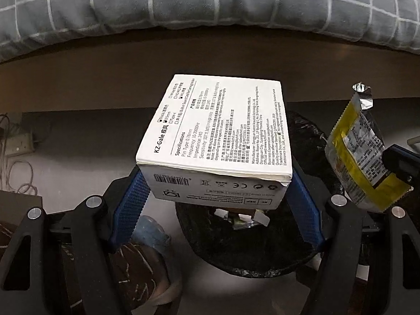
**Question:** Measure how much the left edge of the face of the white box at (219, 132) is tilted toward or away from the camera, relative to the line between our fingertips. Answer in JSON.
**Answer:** {"direction": "away", "degrees": 1}

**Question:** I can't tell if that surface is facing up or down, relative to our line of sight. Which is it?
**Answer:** up

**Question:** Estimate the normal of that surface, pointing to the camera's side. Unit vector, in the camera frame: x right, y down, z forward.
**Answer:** [-0.03, -0.57, -0.82]

